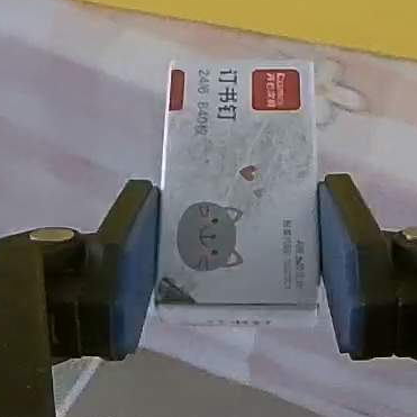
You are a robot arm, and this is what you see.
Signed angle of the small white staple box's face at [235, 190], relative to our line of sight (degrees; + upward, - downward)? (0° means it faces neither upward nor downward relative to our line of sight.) 30
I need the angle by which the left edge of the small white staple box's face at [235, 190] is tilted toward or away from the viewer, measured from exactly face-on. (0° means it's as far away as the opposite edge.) away by 3 degrees
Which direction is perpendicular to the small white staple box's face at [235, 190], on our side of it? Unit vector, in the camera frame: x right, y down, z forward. (-0.07, -0.48, -0.88)
